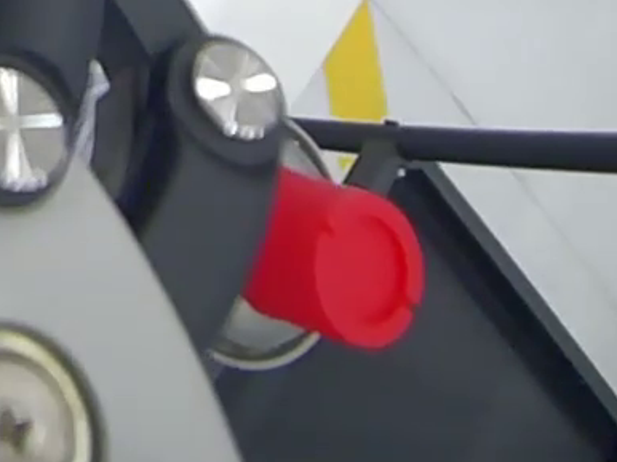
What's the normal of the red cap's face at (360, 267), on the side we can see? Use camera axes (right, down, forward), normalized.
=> x=0.68, y=0.13, z=-0.72
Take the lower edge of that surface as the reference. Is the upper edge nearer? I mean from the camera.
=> Yes
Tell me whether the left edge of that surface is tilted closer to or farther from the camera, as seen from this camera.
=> Closer
